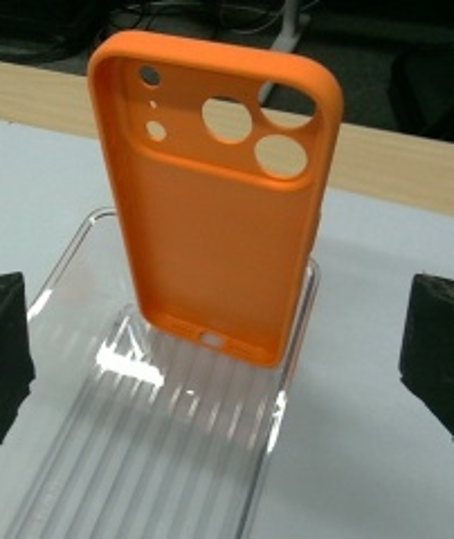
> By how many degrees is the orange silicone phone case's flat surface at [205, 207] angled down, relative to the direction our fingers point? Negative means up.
34
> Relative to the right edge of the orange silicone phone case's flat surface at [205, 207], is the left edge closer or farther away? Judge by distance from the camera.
farther away
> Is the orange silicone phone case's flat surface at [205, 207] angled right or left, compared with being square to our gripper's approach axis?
left
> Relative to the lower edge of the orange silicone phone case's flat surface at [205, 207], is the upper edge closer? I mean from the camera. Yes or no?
yes
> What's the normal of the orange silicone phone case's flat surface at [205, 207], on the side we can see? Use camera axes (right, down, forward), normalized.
x=-0.34, y=0.72, z=-0.61
